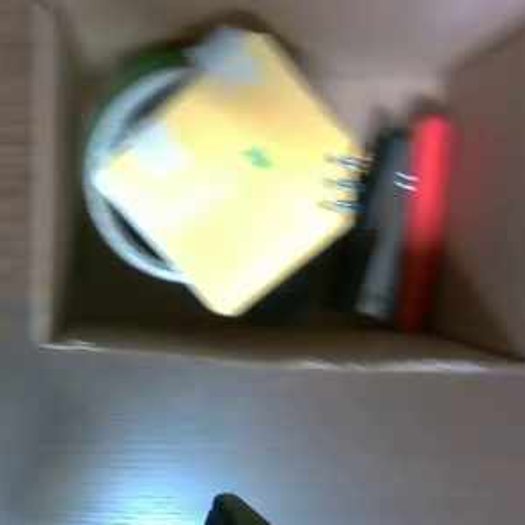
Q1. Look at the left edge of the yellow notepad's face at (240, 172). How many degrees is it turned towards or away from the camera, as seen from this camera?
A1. 7 degrees towards

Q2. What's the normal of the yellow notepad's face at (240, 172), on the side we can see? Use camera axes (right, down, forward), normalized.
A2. [0.17, 0.00, -0.99]

